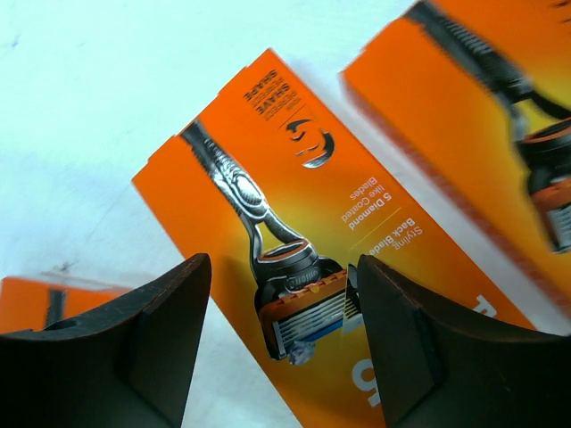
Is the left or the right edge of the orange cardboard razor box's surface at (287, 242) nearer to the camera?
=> The right edge.
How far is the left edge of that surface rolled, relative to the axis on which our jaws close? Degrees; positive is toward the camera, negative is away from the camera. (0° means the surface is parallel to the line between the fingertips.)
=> -15
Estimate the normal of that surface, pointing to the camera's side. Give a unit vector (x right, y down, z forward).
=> x=-0.24, y=-0.11, z=-0.96
